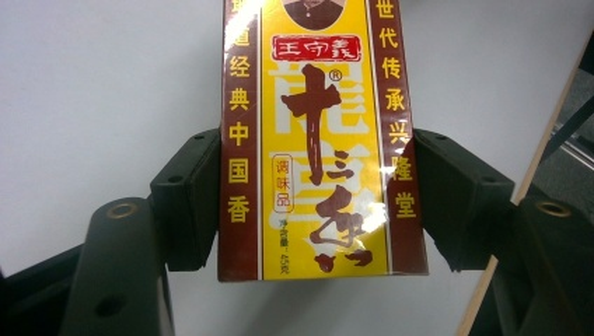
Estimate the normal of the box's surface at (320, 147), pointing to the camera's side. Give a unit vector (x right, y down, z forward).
[0.07, -0.21, -0.97]

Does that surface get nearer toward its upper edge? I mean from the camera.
no

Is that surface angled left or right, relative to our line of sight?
right

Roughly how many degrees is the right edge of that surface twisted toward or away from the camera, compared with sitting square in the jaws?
away by 4 degrees

